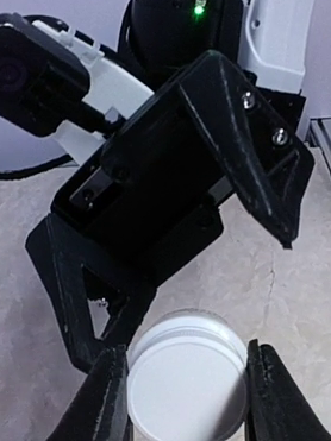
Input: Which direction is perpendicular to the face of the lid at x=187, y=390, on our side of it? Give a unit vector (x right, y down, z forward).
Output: [-0.09, -0.10, -0.99]
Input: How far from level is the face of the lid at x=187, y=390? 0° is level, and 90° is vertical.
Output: 44 degrees
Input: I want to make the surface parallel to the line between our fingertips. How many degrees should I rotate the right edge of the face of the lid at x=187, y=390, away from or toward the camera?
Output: turn it away from the camera by 2 degrees
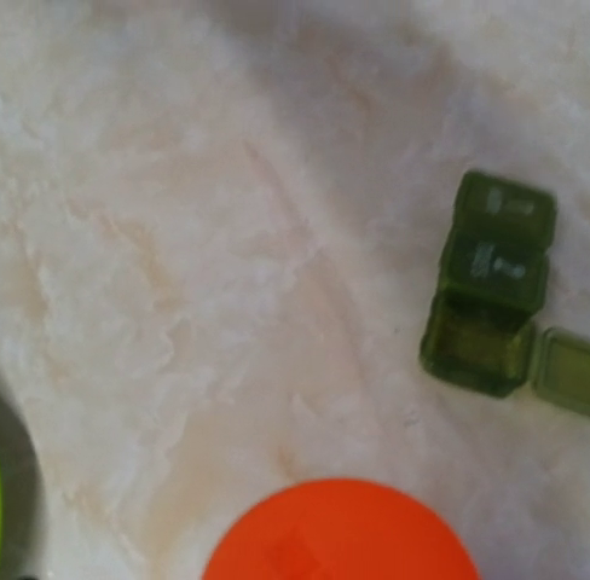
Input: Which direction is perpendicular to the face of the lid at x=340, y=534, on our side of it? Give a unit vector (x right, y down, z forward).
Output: [-0.03, -0.57, -0.82]
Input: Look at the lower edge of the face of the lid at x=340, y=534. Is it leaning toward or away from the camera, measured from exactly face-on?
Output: toward
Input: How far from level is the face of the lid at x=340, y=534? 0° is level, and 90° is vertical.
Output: 7 degrees
